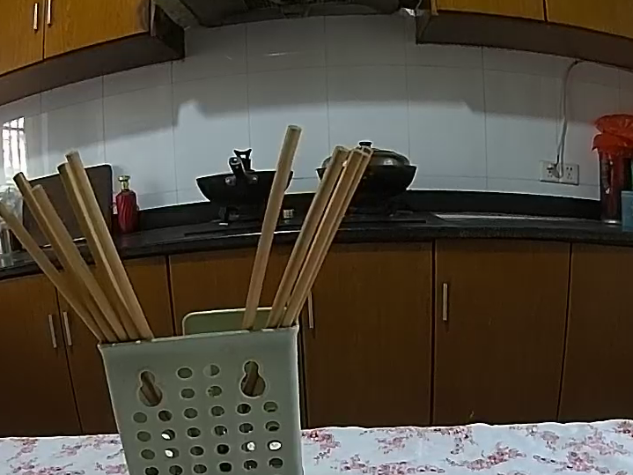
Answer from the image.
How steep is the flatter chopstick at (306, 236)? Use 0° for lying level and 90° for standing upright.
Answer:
62°
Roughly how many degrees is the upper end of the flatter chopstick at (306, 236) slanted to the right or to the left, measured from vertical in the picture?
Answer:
right by 22°
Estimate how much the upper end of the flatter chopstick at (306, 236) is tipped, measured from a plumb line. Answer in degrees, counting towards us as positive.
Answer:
17
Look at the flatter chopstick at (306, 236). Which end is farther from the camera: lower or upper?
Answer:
lower
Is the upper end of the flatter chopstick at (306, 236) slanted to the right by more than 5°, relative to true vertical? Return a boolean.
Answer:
true
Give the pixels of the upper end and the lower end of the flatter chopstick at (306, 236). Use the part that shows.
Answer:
(343, 147) and (270, 327)
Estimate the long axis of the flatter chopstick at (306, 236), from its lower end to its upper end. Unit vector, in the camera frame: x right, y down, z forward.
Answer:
[0.35, -0.88, -0.32]
